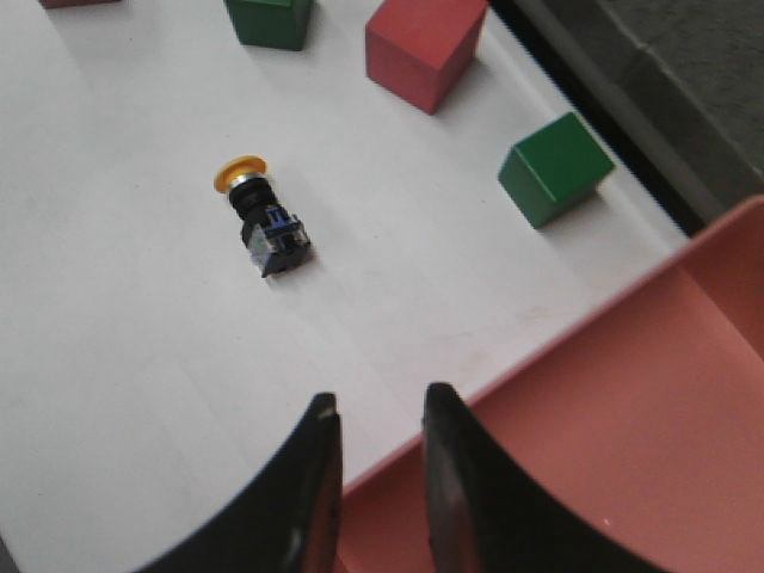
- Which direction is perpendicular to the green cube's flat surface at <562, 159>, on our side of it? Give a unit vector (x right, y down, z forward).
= x=-0.03, y=-0.20, z=-0.98
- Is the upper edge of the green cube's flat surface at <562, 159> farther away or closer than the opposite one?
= farther away
